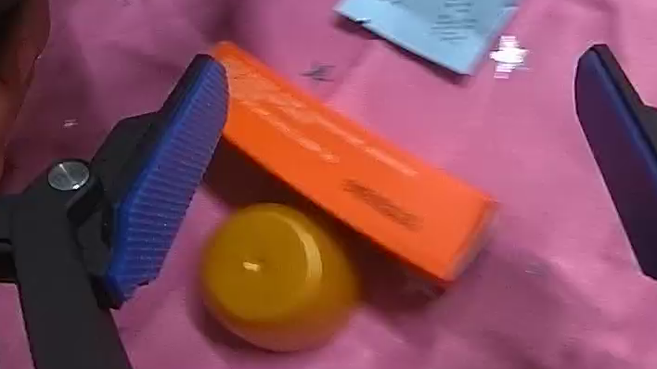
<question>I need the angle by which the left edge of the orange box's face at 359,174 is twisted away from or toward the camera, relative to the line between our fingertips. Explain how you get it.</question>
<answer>Normal (right, down, forward): (-0.24, -0.31, -0.92)
Line between the fingertips: (0.99, 0.03, -0.11)
Result: Away by 9°</answer>
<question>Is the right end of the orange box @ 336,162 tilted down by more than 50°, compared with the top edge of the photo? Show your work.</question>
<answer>Ends: right 476,253; left 203,60
Result: No</answer>
